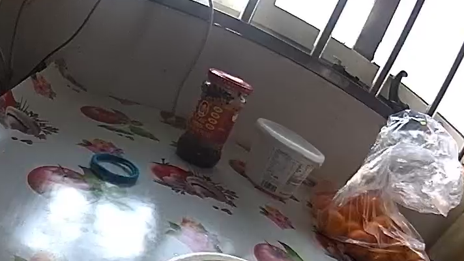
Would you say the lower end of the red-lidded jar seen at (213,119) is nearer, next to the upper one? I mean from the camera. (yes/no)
no

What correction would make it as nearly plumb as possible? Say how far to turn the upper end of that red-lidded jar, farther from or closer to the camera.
0 degrees

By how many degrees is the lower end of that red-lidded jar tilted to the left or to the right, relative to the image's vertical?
21 degrees left

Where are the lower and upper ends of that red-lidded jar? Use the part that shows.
(195,165) and (230,74)

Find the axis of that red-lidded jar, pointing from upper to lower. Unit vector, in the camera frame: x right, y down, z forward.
[-0.38, 0.89, 0.24]

